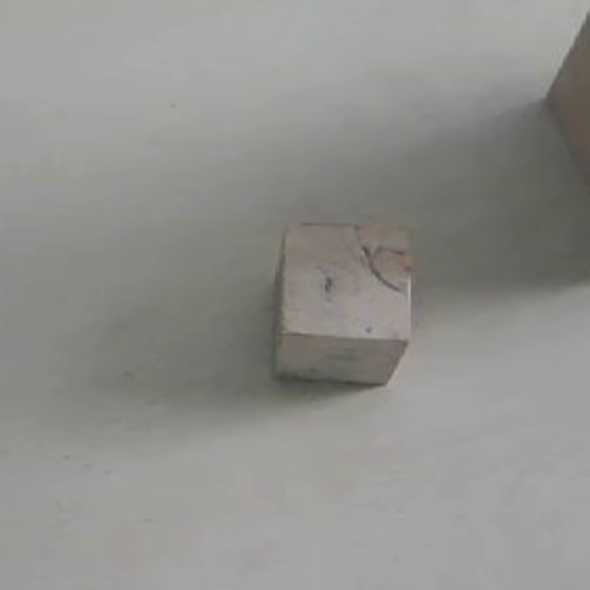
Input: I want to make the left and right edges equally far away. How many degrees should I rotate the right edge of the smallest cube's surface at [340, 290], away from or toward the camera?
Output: Turn it toward the camera by 8 degrees
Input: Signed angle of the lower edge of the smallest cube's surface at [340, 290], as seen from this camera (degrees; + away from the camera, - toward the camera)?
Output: -26
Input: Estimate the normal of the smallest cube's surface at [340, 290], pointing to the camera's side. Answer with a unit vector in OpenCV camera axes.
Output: [0.08, -0.43, -0.90]
